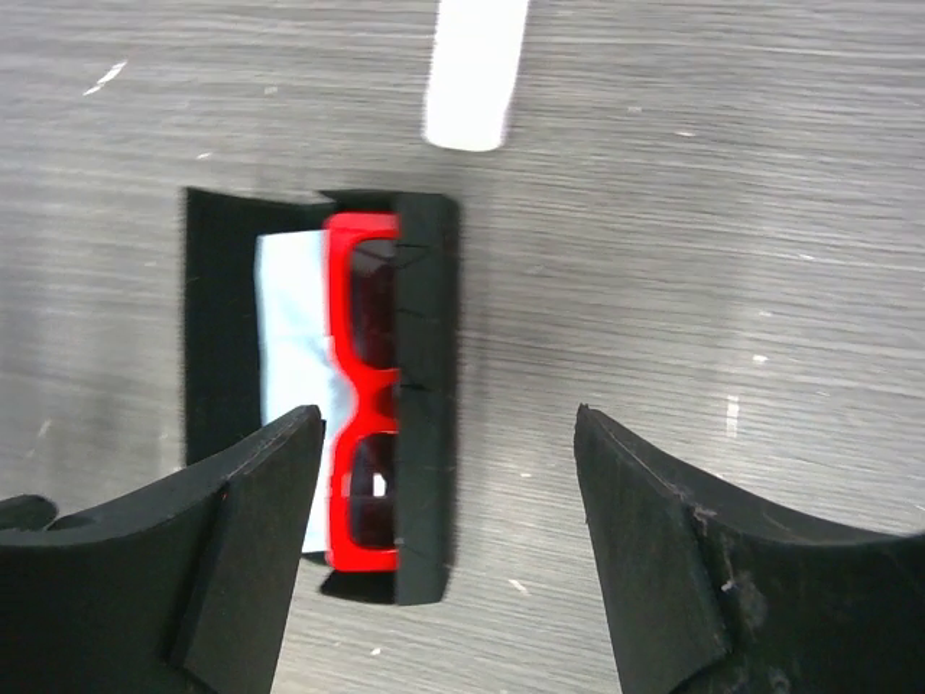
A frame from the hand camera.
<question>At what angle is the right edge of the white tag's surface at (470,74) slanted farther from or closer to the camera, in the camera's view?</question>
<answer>Closer to the camera by 9 degrees</answer>
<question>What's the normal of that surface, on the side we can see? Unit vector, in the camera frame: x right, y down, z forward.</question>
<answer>x=-0.15, y=-0.04, z=-0.99</answer>
